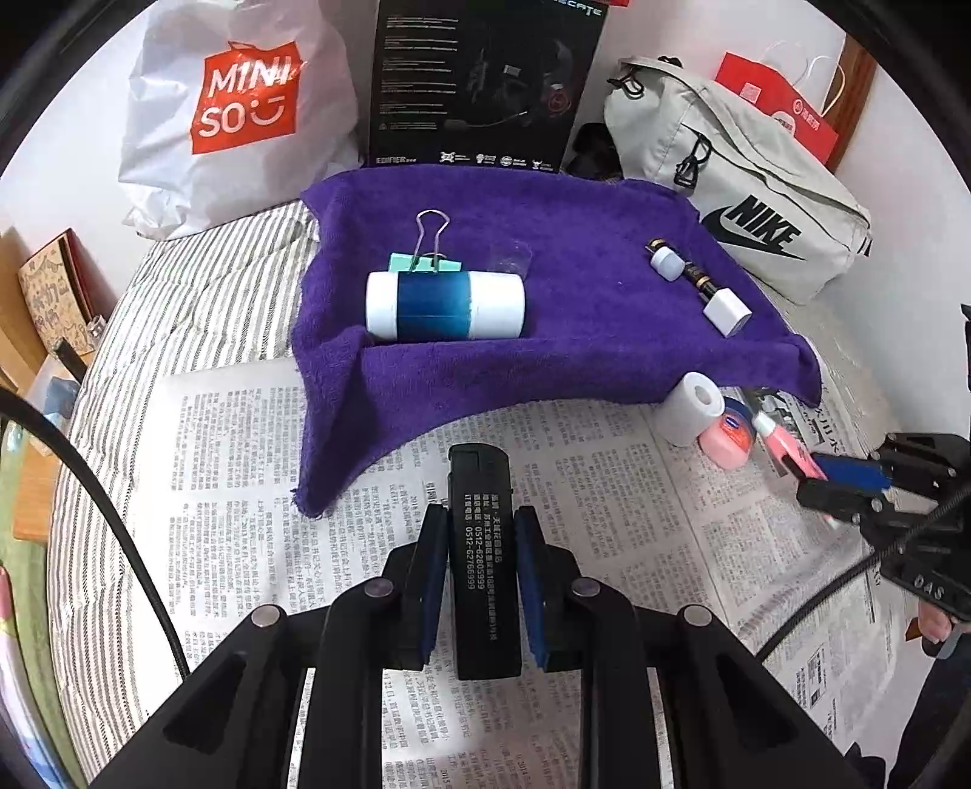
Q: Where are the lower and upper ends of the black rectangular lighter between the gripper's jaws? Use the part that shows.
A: column 492, row 678 and column 476, row 443
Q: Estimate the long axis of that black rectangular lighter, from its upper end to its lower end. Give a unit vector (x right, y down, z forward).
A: [0.07, 0.85, -0.52]
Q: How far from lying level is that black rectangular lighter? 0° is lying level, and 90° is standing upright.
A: 4°
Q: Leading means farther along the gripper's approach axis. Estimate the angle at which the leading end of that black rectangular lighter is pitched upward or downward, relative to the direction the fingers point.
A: 47° upward
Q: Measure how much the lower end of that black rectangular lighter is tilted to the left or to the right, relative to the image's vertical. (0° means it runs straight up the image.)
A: 4° to the right
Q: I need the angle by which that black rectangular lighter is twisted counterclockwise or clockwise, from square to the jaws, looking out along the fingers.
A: 5° counterclockwise
